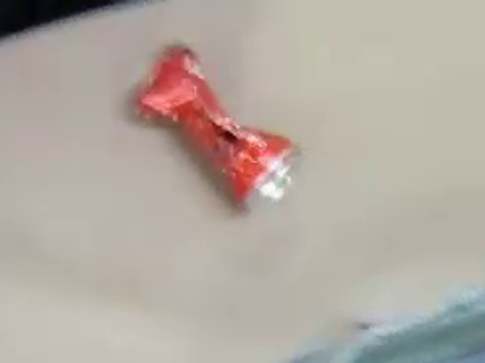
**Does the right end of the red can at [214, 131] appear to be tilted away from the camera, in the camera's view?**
no

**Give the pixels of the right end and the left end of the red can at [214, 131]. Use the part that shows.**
[282, 196] and [146, 67]

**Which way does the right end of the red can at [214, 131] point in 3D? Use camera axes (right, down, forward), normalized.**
[0.68, 0.67, -0.29]

